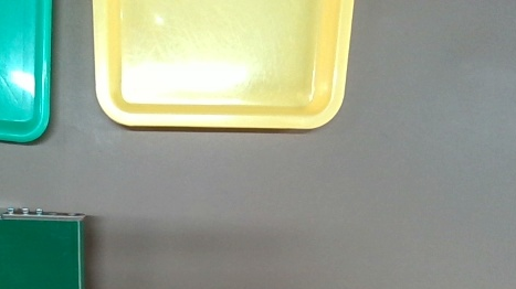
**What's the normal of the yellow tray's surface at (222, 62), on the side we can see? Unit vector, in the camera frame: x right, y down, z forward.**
(0.22, -0.01, -0.98)

